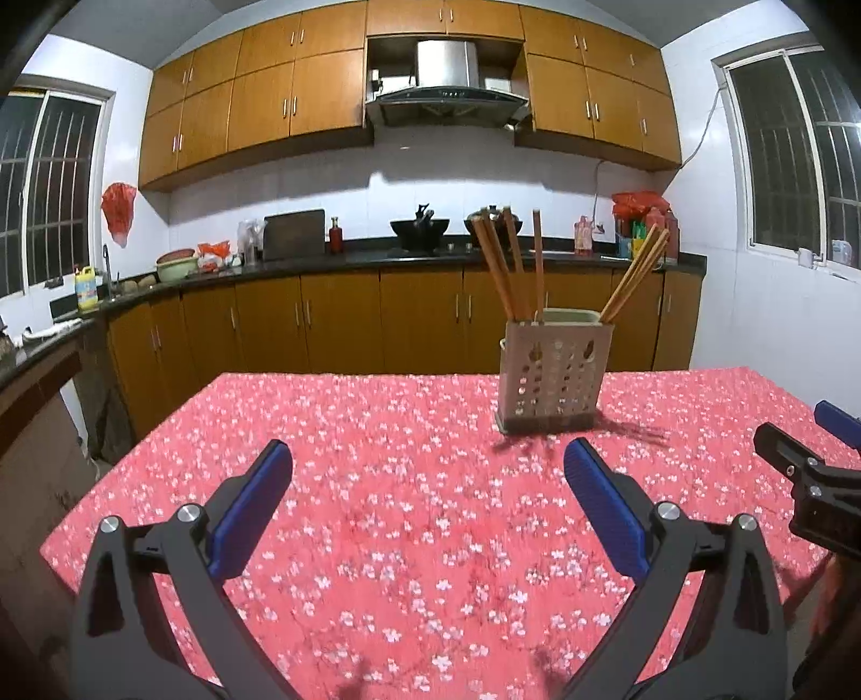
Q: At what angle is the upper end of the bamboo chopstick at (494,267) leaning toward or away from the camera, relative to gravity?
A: Toward by 20°.
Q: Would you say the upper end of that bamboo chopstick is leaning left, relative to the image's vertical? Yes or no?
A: Yes.
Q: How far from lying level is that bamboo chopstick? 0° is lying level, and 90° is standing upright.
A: 62°.
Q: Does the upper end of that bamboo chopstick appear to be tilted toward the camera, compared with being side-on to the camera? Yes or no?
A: Yes.
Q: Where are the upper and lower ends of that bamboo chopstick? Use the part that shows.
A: (474,216) and (512,320)
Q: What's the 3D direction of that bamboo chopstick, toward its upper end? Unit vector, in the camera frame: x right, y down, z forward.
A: [-0.40, -0.74, -0.54]
